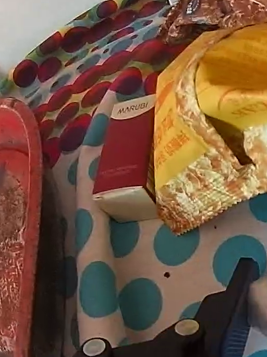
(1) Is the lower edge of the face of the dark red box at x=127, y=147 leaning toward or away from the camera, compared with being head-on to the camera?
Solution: Toward.
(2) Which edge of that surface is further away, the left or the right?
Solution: Left.
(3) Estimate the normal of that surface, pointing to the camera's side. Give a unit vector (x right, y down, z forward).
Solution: (-0.49, -0.51, -0.70)
